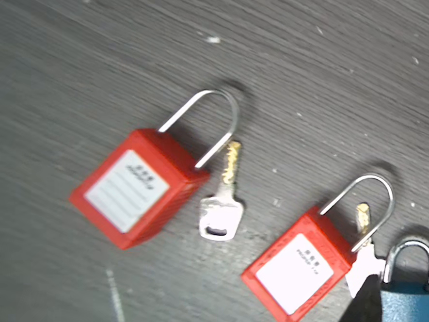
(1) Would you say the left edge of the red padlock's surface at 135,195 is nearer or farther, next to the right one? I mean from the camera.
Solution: Farther
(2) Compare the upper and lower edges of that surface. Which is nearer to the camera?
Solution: Upper
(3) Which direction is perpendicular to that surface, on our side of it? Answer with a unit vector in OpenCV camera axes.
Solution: (-0.48, 0.08, -0.87)
